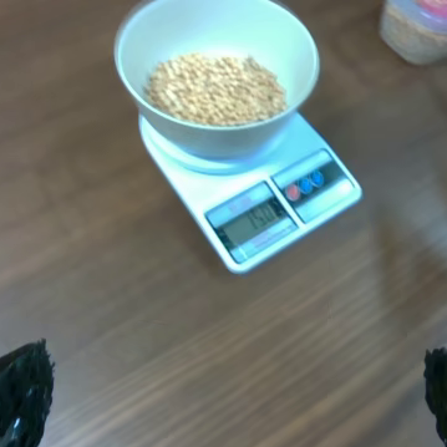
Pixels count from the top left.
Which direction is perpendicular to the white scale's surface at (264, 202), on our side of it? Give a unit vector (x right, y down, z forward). [0.08, -0.36, -0.93]
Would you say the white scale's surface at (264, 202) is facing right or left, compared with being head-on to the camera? Right
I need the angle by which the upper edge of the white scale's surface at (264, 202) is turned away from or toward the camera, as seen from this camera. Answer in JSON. {"direction": "away", "degrees": 24}
